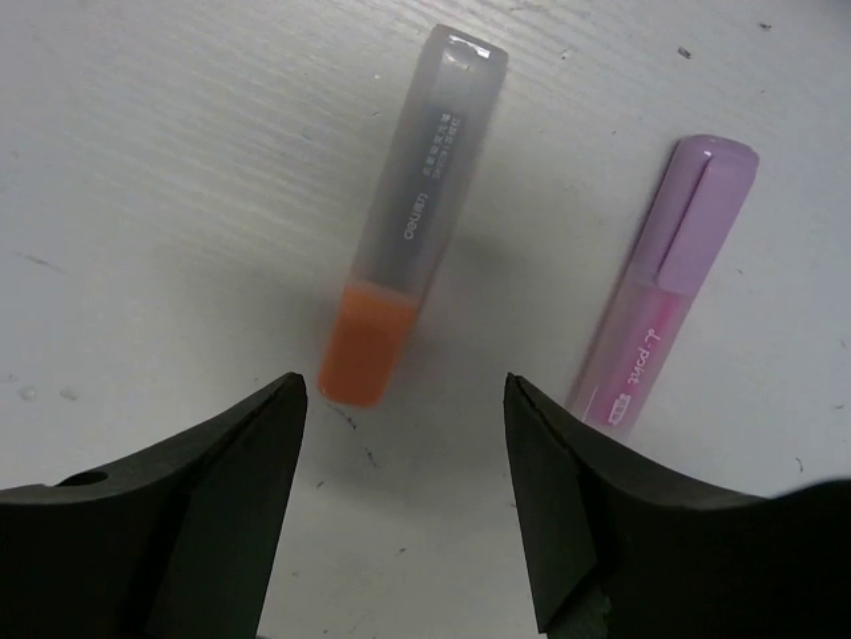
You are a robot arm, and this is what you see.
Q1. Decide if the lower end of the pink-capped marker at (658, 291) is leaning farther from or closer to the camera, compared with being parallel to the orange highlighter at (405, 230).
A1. Farther from the camera.

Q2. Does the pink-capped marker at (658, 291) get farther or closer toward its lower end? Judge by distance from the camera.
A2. Farther.

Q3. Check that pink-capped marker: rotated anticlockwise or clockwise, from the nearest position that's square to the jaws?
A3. Clockwise.

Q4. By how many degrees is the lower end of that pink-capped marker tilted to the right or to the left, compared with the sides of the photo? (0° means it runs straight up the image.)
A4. To the left by 25°.

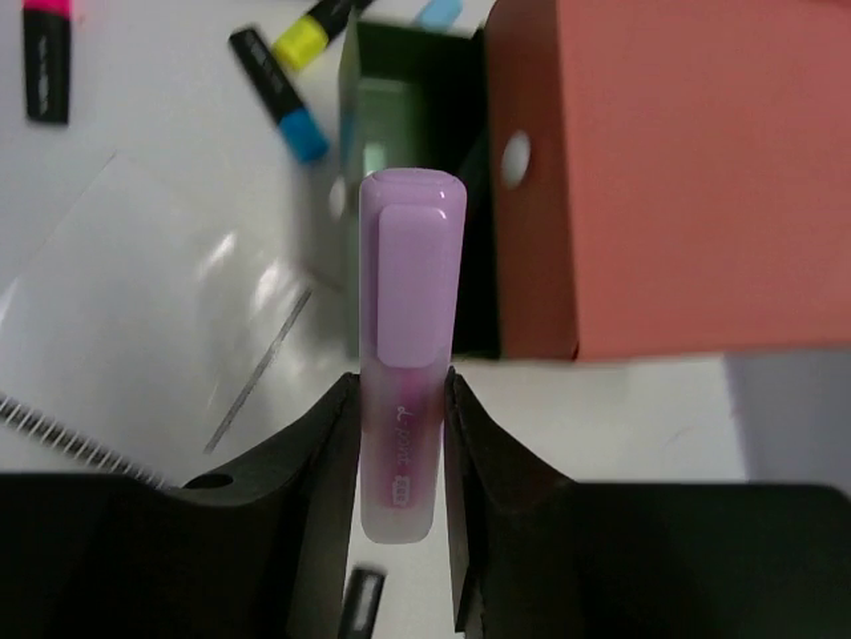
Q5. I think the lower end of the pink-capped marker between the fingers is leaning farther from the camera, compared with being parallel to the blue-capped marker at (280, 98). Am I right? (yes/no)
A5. Yes.

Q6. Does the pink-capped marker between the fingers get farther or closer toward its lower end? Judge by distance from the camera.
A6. Farther.

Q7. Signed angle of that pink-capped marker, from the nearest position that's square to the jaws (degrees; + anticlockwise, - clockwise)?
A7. -4

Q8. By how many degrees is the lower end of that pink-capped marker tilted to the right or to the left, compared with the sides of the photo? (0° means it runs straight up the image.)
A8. To the left by 3°.

